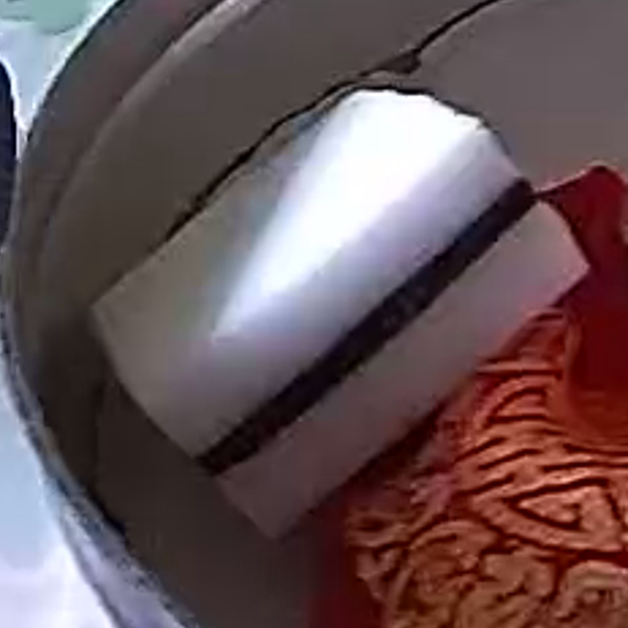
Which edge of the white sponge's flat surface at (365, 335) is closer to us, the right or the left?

left

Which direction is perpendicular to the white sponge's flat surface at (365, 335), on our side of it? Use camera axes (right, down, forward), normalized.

[0.23, 0.12, -0.96]

